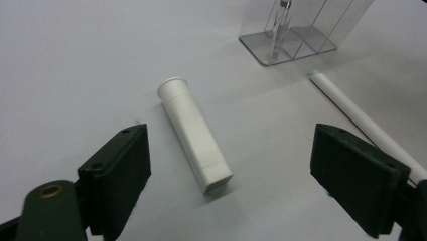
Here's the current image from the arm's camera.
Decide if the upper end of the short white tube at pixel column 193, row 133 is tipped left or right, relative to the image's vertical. Left.
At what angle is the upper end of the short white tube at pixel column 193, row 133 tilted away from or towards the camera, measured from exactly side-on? Away by 28 deg.
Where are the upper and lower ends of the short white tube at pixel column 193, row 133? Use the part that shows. column 167, row 80 and column 219, row 185
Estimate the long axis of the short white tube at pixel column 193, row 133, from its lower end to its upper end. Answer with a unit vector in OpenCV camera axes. x=-0.44, y=-0.78, z=0.44
